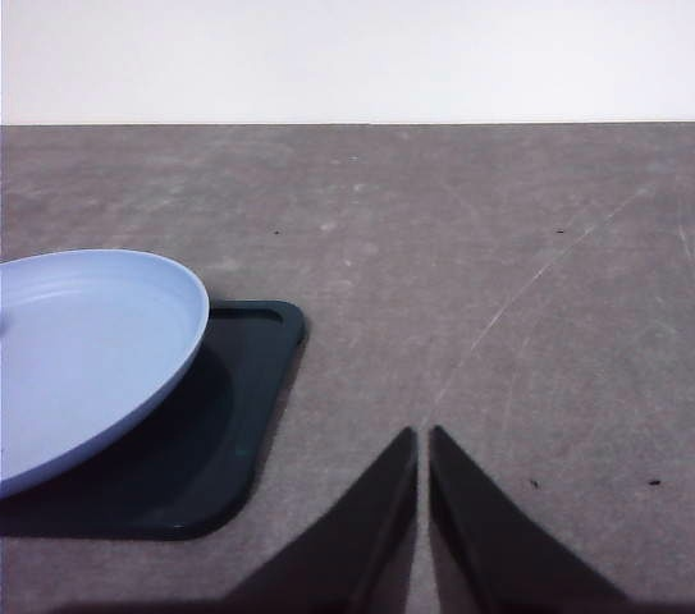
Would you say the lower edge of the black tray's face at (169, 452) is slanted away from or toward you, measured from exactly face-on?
toward

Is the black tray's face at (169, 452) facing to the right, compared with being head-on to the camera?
no

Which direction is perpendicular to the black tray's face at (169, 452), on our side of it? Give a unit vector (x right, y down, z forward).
x=-0.10, y=-0.83, z=-0.55

